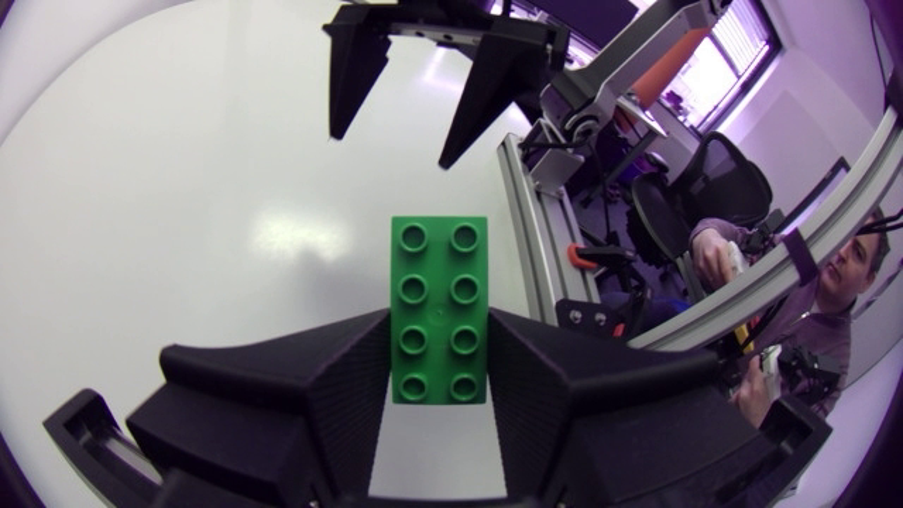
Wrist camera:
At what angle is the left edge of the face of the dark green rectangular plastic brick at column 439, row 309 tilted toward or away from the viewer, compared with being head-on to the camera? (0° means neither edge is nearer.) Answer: away from the viewer by 3 deg
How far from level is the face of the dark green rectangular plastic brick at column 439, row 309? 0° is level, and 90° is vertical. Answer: 36 deg
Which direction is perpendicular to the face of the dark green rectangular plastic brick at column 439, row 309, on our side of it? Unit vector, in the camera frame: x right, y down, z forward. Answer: x=-0.02, y=-0.14, z=-0.99
